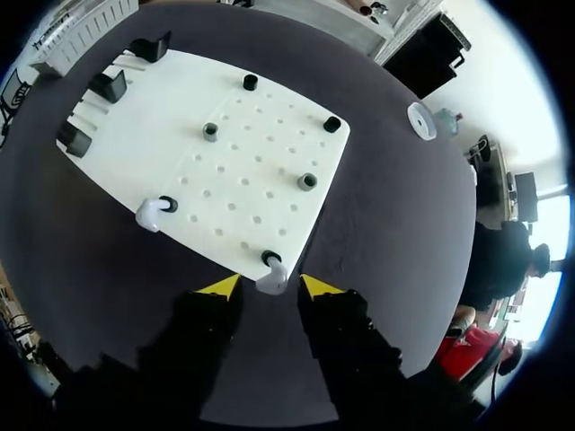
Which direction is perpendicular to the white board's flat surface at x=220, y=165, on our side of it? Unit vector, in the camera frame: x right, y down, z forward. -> [0.27, -0.07, -0.96]
